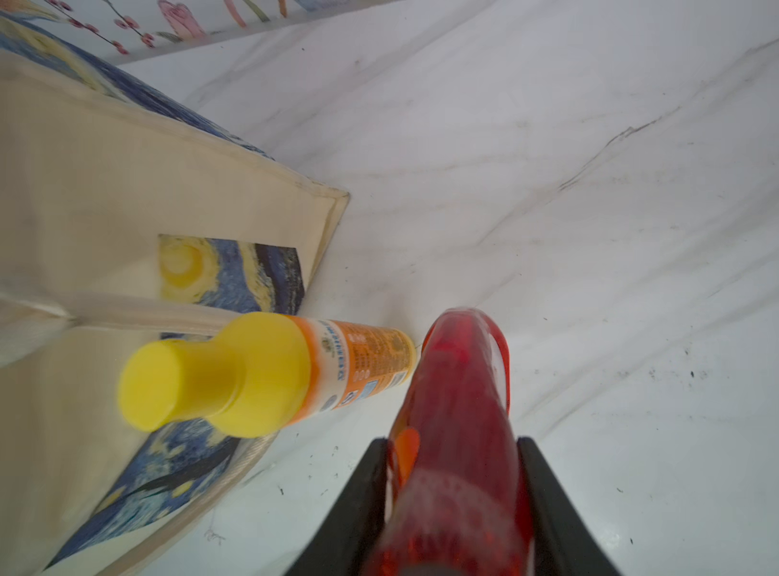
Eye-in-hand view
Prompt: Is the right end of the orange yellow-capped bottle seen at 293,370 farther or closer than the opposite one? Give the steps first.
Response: Ends: right 416,353; left 118,393
Axis, left to right (right, down, forward): [0.48, 0.13, 0.87]
Result: Farther

